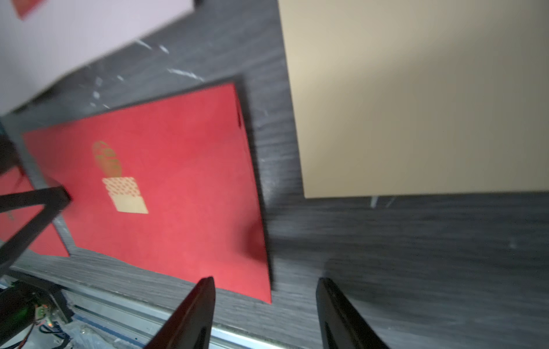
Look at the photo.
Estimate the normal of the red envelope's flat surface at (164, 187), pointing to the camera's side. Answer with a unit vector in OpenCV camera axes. x=-0.35, y=0.36, z=-0.87
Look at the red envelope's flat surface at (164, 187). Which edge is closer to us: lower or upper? Upper.
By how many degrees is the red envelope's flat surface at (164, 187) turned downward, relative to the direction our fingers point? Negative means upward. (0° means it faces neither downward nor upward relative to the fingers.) -4
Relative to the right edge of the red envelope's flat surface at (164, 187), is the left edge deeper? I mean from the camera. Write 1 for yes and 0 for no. 1
